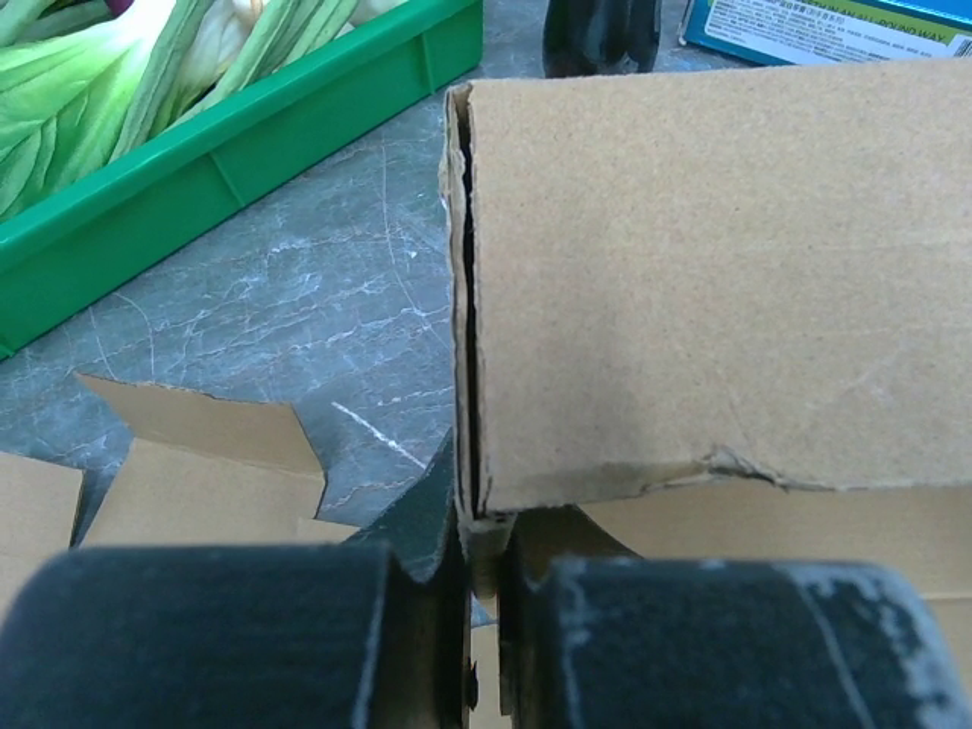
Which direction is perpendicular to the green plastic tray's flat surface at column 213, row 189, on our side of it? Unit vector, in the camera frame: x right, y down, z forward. (0.66, 0.72, -0.23)
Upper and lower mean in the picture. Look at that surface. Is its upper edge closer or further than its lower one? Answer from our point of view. closer
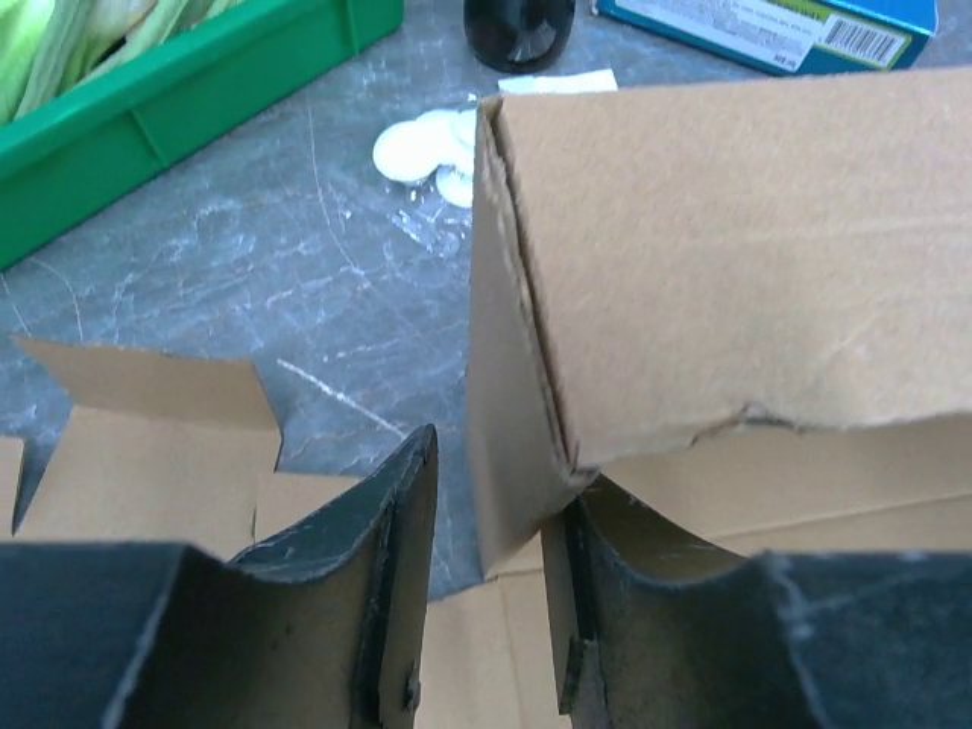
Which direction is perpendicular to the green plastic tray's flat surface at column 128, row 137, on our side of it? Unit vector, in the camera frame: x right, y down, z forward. (0.71, 0.70, -0.10)
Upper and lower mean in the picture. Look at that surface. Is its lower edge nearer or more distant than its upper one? more distant
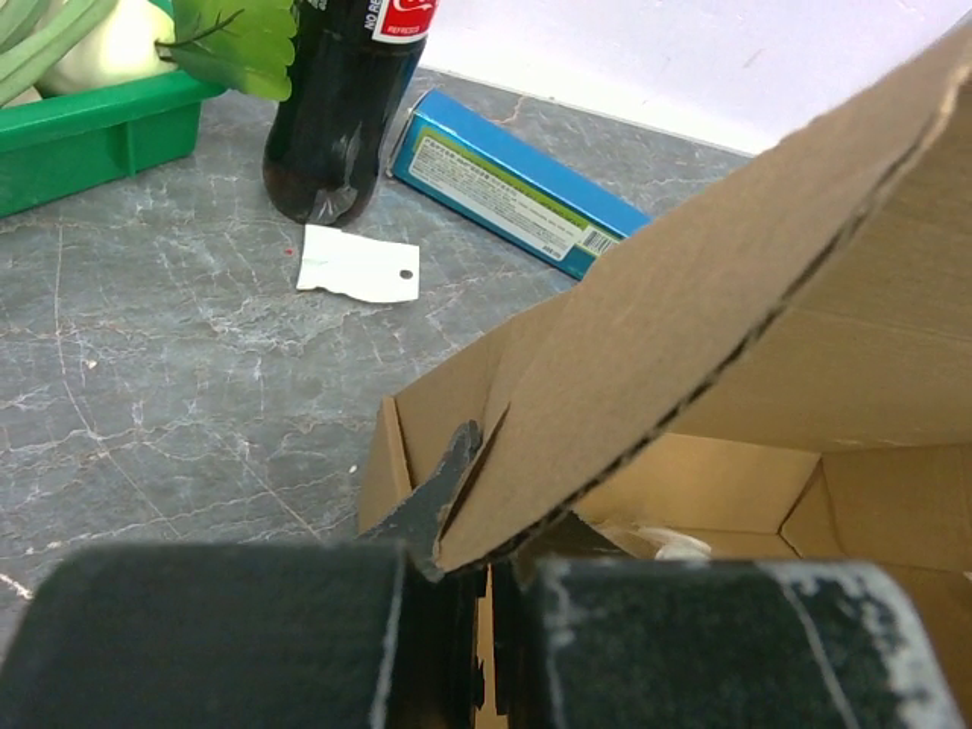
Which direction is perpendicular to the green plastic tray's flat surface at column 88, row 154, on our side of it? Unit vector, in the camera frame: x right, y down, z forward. (0.65, 0.76, 0.06)
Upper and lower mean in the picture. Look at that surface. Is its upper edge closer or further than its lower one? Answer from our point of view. closer
